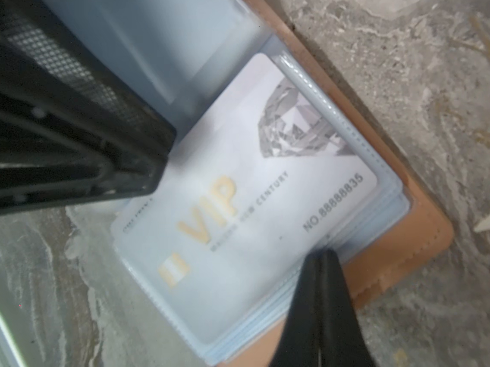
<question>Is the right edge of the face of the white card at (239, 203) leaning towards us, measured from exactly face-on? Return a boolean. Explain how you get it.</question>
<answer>Normal (right, down, forward): x=-0.42, y=0.31, z=-0.86
Result: true</answer>
